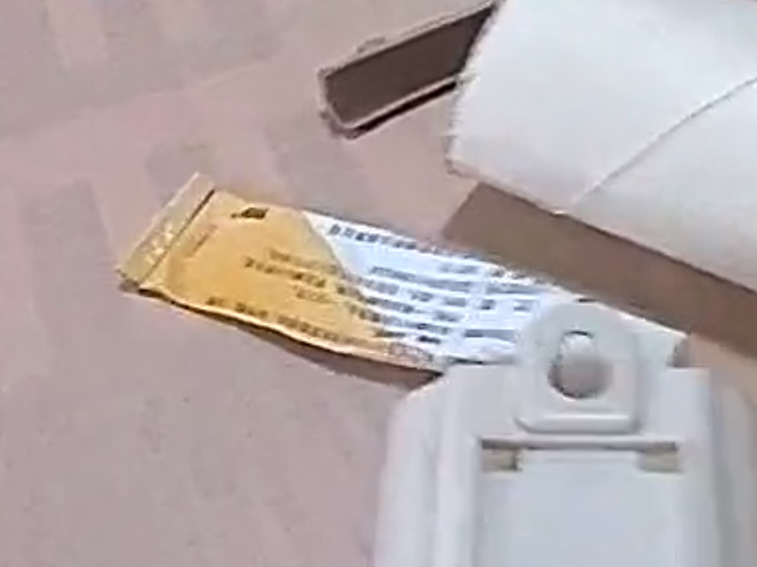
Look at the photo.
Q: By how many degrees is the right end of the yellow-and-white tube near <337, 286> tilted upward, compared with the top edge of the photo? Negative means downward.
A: -16
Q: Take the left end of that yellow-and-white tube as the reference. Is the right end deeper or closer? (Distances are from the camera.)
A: closer
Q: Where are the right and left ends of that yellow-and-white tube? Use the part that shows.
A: <545, 344> and <131, 228>
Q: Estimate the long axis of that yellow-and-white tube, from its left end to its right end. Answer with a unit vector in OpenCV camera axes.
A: x=0.84, y=0.23, z=-0.49
